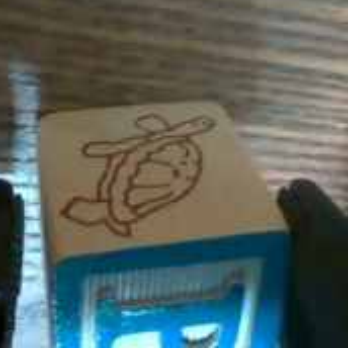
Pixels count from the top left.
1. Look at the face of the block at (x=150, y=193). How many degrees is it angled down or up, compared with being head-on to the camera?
53 degrees up.
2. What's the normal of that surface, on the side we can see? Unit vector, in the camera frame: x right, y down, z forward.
[0.03, -0.81, -0.58]
